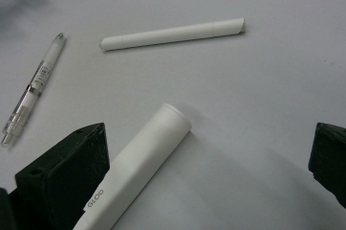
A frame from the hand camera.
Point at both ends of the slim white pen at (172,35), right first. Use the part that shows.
(244,25) and (100,45)

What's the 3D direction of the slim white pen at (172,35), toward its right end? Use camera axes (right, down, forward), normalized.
(0.95, -0.03, -0.32)

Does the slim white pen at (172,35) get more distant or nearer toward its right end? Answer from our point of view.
nearer

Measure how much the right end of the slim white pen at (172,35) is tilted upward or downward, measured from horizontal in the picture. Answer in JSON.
{"direction": "up", "degrees": 8}

